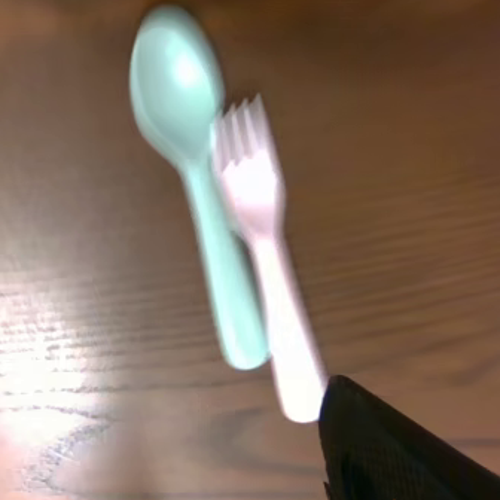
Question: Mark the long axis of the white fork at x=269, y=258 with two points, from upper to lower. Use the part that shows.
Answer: x=229, y=105 and x=312, y=421

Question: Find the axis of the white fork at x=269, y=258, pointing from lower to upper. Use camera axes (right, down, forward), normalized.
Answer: (-0.24, -0.89, -0.38)

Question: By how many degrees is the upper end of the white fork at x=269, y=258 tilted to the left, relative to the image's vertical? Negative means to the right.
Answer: 15

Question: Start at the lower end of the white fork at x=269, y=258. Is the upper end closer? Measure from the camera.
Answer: yes

